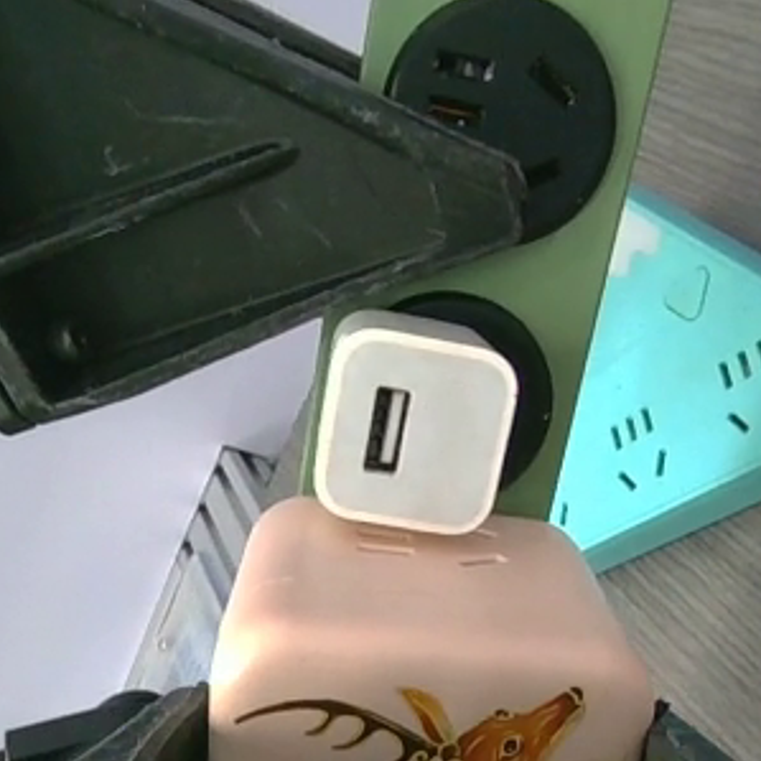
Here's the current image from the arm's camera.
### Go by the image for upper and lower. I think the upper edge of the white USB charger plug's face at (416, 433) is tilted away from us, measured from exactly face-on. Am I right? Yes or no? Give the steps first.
Normal (right, down, forward): x=-0.02, y=0.21, z=-0.98
Result: no

